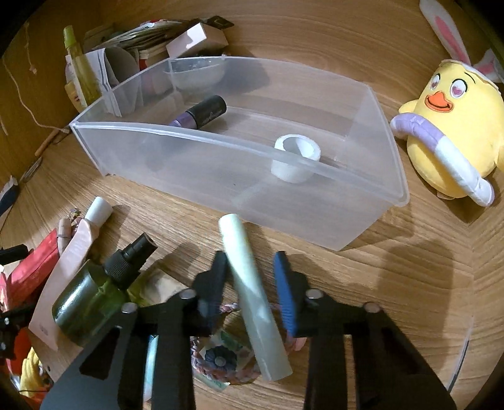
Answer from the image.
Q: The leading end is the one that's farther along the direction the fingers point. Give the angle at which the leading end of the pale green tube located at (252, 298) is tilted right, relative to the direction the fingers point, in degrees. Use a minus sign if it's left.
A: -21
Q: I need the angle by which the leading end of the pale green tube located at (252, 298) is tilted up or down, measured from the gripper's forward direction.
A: Up by 37°.
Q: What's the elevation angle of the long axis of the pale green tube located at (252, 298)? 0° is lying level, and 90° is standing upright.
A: 5°.
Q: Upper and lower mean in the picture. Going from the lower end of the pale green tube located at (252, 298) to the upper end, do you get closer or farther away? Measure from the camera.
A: Farther away.
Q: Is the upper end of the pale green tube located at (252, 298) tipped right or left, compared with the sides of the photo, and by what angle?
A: Left by 18°.
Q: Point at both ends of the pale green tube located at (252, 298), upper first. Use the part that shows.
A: (227, 214) and (281, 379)
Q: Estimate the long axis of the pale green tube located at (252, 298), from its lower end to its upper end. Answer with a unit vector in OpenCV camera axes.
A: [-0.30, -0.75, 0.60]
